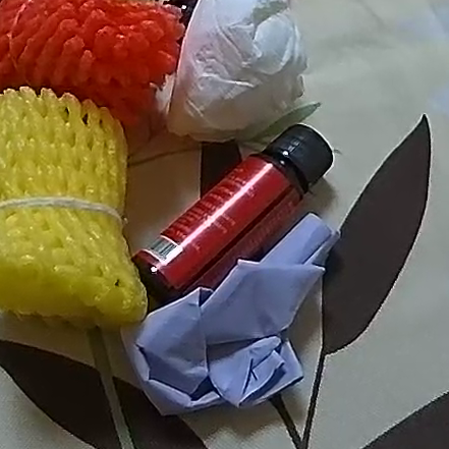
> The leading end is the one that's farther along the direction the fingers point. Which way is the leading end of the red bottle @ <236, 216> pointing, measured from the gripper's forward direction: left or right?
right
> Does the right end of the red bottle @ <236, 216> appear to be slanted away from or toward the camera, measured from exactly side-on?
away
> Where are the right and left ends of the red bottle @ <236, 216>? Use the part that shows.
<320, 135> and <151, 294>
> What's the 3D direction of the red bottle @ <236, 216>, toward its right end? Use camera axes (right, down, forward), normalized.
(0.68, -0.65, 0.34)
